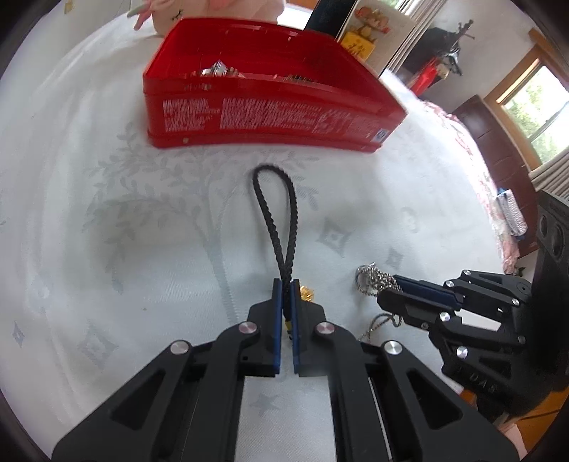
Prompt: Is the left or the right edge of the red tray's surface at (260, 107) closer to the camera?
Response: Left.

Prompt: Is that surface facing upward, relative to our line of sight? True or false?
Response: False.

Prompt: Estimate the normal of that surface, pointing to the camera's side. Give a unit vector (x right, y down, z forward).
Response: (0.25, 0.90, -0.35)

